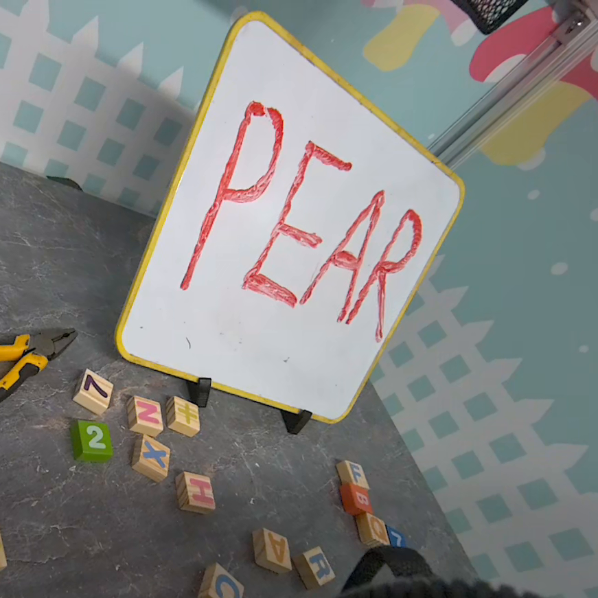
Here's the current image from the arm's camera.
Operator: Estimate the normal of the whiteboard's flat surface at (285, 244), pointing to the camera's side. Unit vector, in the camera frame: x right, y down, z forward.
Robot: x=0.70, y=0.24, z=-0.68
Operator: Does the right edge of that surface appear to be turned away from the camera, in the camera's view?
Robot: Yes.
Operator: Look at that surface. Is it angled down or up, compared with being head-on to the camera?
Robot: Down.
